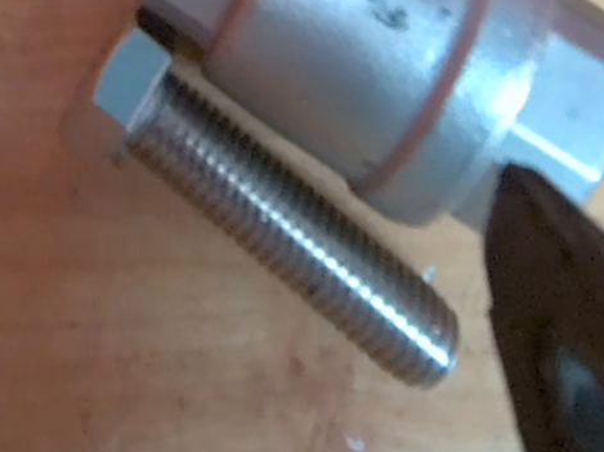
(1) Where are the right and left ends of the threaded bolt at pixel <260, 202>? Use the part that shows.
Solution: <454, 363> and <100, 70>
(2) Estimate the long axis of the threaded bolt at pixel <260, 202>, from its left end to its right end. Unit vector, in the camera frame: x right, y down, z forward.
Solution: x=0.76, y=0.51, z=0.41
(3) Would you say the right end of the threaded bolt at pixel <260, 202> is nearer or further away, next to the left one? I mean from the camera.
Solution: further away
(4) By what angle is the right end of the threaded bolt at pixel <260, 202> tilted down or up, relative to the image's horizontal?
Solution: down by 40 degrees
